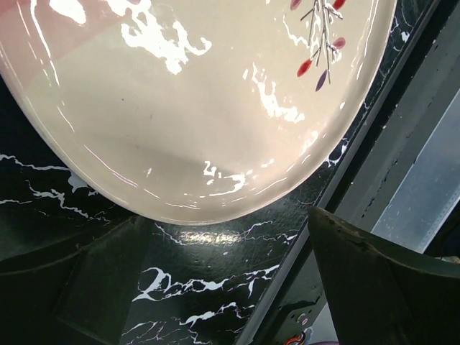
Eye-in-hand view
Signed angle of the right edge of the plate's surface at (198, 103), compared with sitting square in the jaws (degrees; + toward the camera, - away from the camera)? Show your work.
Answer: Normal (right, down, forward): [0.57, 0.40, -0.72]
Line between the fingertips: [1.00, 0.01, 0.00]
Result: -35
